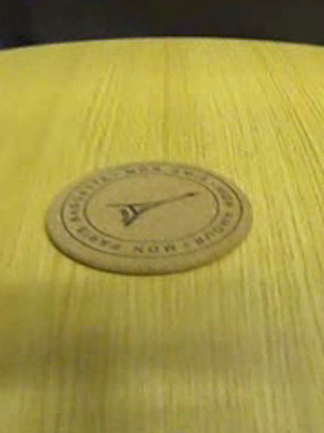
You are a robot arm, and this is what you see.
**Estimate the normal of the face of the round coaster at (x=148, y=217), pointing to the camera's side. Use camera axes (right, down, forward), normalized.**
[0.00, -0.81, -0.59]

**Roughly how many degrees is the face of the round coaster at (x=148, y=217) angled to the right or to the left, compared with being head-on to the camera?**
1 deg left.

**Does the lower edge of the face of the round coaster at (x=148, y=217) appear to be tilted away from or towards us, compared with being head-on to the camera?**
Towards.

